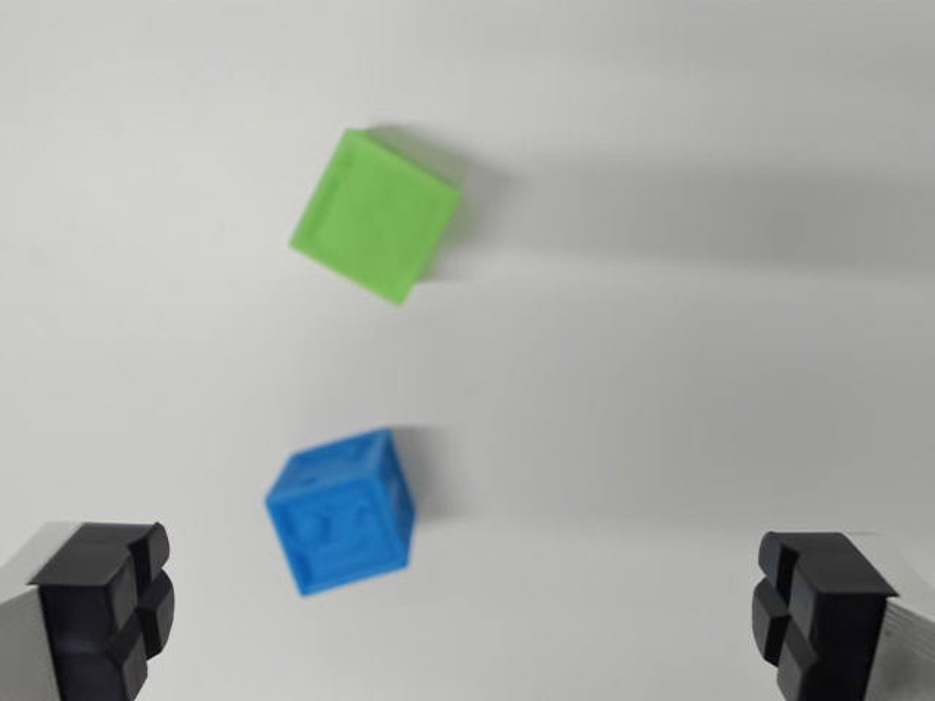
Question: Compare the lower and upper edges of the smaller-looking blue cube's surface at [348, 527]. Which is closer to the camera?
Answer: the upper edge

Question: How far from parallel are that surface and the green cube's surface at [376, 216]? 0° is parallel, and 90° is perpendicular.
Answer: 3 degrees

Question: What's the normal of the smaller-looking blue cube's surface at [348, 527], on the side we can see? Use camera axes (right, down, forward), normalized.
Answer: (0.06, 0.24, -0.97)

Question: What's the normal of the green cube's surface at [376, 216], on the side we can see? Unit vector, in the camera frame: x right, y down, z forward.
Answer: (0.01, 0.28, -0.96)

